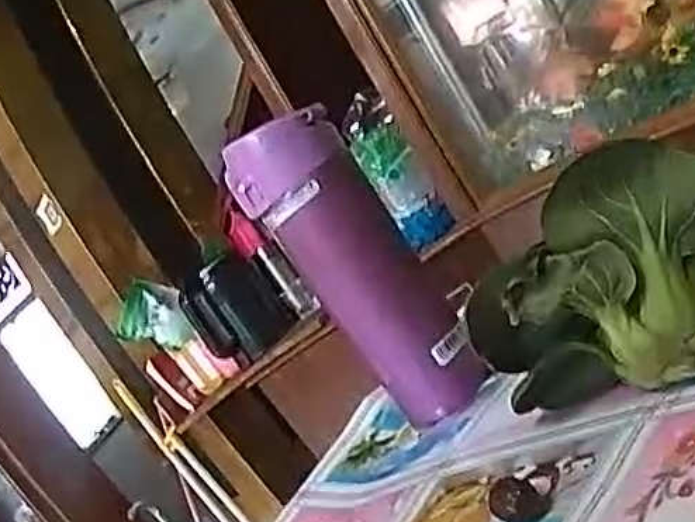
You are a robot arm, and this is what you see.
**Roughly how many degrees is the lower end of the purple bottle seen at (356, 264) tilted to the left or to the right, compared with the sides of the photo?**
right by 35 degrees

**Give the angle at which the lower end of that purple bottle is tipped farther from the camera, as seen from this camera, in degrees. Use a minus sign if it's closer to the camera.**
4

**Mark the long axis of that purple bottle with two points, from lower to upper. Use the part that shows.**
(461, 409) and (260, 118)

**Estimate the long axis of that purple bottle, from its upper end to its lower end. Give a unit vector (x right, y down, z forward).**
[0.60, 0.80, 0.05]

